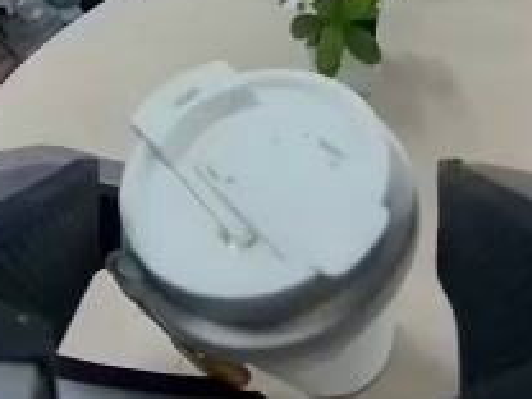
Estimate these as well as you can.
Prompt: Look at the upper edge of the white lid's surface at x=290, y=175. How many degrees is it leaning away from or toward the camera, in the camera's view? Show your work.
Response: Normal (right, down, forward): [-0.15, -0.51, -0.84]
Result: 34 deg away

